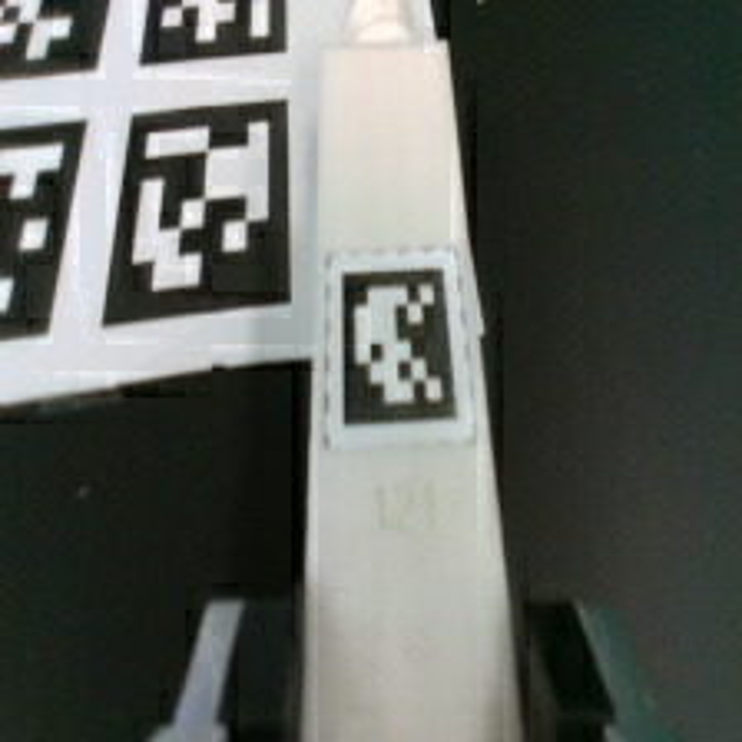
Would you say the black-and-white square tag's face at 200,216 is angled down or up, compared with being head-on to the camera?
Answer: up
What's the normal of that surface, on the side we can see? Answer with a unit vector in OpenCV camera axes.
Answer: (0.00, -0.58, -0.82)
